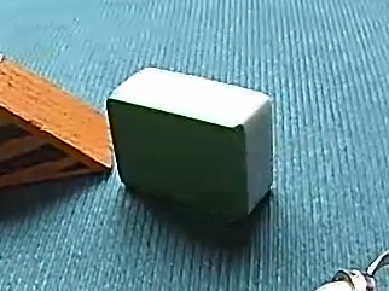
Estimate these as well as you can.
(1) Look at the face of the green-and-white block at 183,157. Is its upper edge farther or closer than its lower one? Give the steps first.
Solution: Normal (right, down, forward): x=-0.48, y=0.50, z=-0.72
Result: closer
